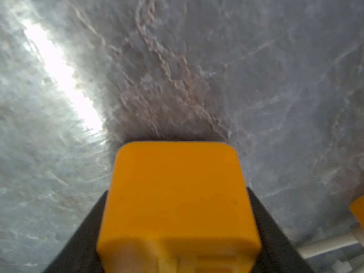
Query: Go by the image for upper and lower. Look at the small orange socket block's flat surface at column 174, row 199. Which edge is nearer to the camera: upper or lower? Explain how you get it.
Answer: Normal (right, down, forward): (0.08, -0.59, -0.81)
Result: The lower edge
